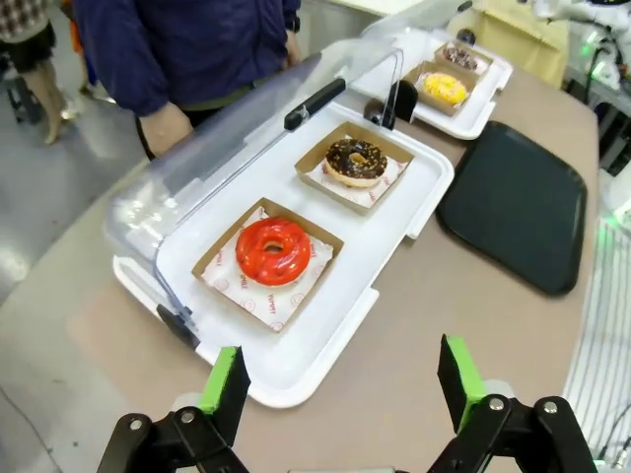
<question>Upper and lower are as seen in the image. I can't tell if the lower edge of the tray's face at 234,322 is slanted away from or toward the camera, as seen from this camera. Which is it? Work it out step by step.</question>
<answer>Normal (right, down, forward): [0.05, -0.55, -0.83]
Result: toward the camera</answer>
